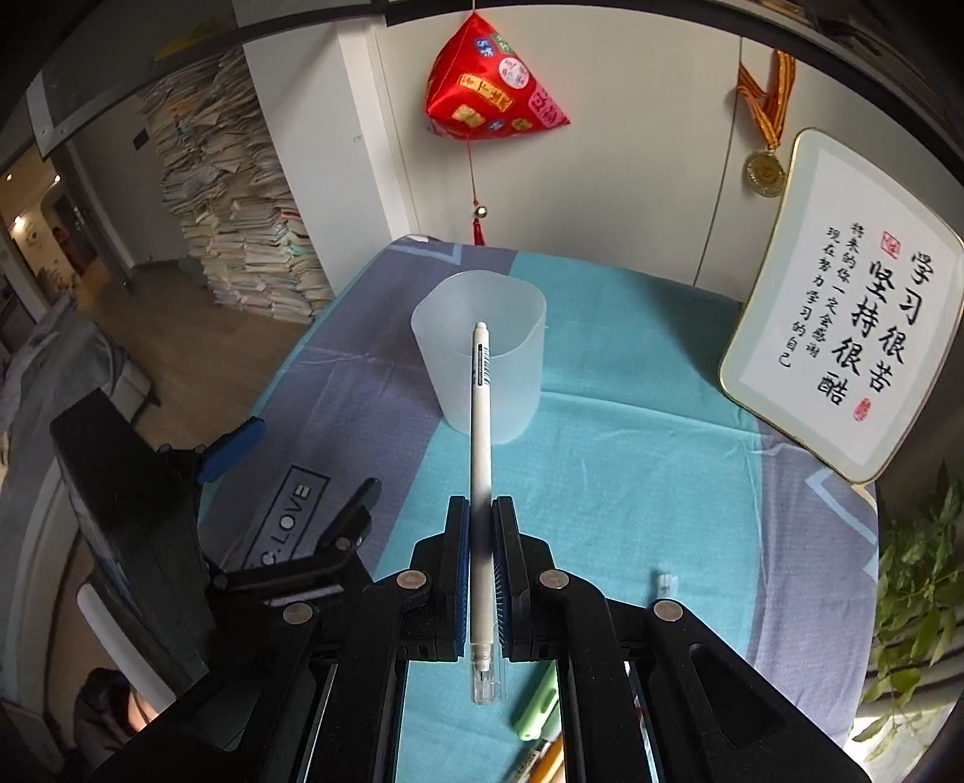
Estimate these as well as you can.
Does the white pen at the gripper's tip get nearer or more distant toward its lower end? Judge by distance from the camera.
nearer

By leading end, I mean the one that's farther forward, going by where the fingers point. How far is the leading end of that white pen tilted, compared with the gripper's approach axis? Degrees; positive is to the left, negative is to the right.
1

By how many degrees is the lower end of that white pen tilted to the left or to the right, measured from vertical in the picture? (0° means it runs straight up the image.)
right by 1 degree

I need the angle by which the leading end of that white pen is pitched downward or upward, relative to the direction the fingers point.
up by 37 degrees

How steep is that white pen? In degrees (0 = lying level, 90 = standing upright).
5 degrees

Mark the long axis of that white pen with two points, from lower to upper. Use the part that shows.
[483, 703] and [478, 322]

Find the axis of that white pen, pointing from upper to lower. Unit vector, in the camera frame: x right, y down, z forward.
[0.01, 0.75, -0.66]

